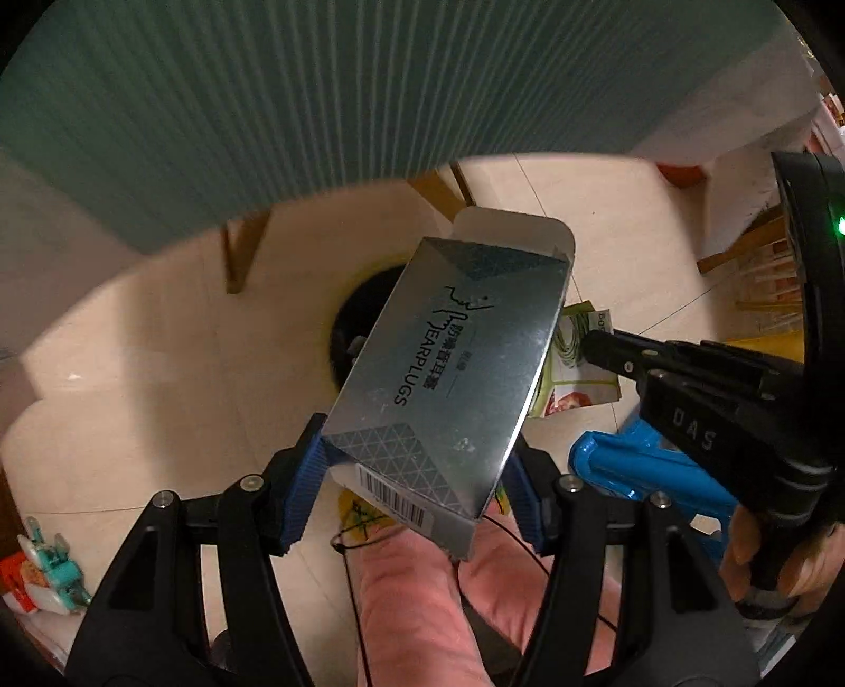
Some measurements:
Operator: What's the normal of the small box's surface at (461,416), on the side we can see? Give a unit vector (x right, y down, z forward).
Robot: x=-0.31, y=-0.45, z=-0.84
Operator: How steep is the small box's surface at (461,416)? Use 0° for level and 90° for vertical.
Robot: 33°
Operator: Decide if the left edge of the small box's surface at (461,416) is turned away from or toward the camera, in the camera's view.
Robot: Away
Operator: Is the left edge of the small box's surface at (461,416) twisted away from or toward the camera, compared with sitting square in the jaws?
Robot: Away
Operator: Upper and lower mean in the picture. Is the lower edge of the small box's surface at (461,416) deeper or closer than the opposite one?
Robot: Closer
